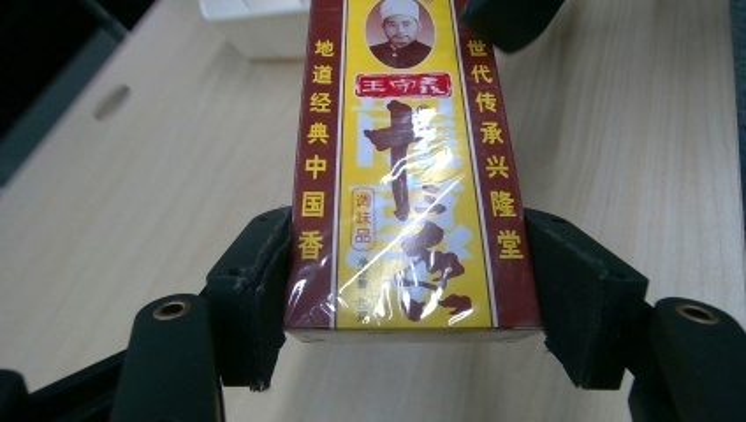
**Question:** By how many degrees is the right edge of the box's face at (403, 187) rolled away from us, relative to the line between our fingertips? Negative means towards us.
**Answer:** 0

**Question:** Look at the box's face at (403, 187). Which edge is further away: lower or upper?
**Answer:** Upper

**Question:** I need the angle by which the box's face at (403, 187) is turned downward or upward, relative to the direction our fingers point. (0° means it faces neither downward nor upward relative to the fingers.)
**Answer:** Up by 41 deg

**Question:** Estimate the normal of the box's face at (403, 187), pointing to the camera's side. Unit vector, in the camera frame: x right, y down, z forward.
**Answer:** [-0.01, -0.41, -0.91]

